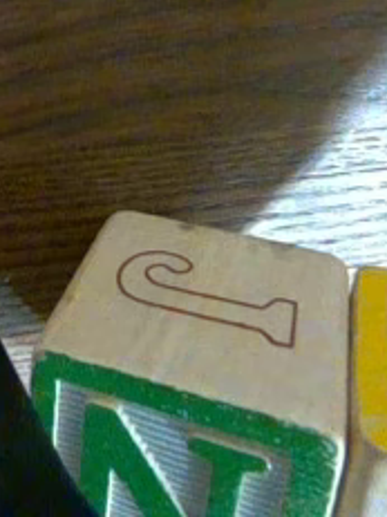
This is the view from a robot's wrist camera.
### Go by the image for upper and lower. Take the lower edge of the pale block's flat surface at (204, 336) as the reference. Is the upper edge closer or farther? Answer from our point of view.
farther

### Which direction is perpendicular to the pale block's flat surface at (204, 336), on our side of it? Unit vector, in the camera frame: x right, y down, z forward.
(0.16, -0.73, -0.67)

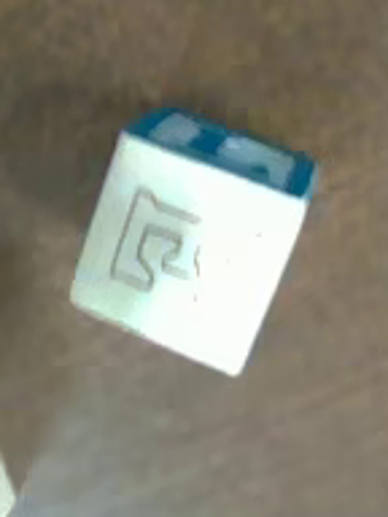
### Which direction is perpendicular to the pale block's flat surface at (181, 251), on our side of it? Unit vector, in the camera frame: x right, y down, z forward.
(-0.17, 0.31, -0.94)

